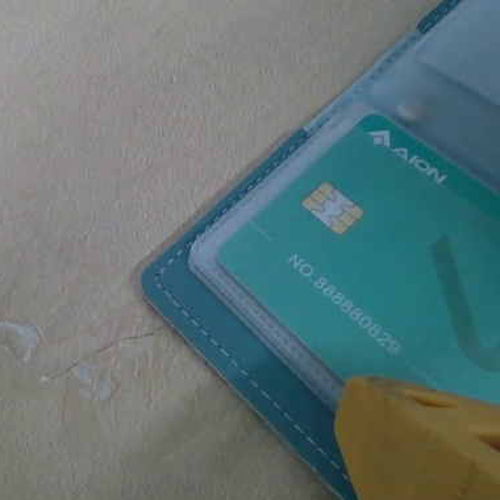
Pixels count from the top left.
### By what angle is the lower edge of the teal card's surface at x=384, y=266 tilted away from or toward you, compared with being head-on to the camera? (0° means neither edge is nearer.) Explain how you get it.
Normal (right, down, forward): x=0.11, y=-0.32, z=-0.94
Result: 18° toward me

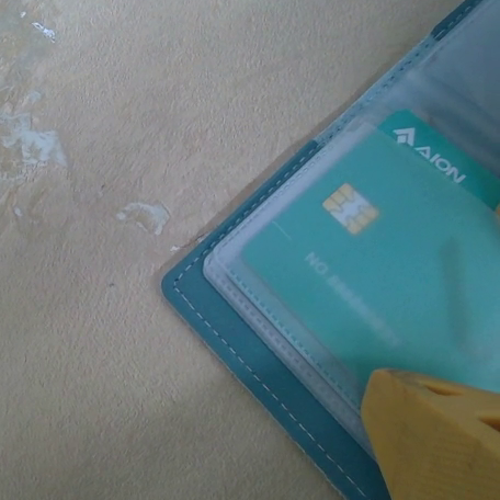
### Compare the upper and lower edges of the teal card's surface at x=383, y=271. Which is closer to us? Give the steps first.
Normal (right, down, forward): x=0.05, y=-0.21, z=-0.98
Result: The lower edge

